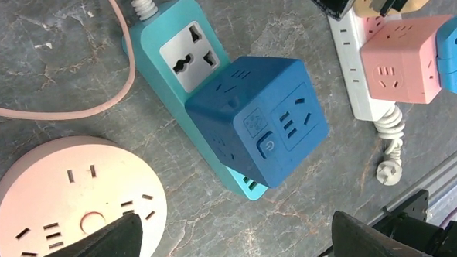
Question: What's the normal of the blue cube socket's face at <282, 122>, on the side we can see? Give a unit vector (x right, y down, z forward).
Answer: x=0.53, y=0.17, z=-0.83

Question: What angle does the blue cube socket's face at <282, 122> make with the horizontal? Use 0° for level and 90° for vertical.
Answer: 4 deg.

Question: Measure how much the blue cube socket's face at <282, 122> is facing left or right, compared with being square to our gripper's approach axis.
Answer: 38 deg right.

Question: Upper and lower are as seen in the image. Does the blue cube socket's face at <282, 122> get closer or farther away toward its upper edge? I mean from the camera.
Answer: Closer.

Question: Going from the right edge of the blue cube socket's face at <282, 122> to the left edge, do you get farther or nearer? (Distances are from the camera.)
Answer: Nearer.

